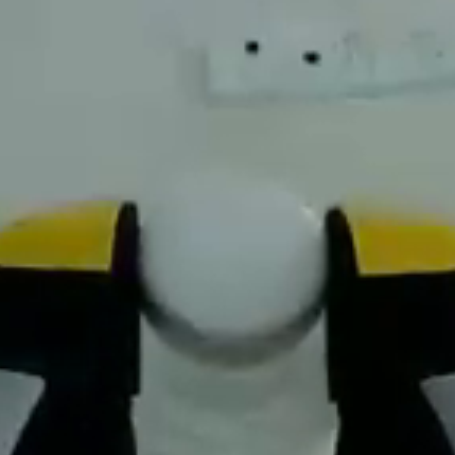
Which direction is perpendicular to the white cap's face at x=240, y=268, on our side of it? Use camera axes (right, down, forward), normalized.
x=-0.02, y=-0.48, z=-0.88
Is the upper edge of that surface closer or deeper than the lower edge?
Deeper
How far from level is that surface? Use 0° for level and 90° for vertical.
3 degrees
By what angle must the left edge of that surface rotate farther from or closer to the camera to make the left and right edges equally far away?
0 degrees
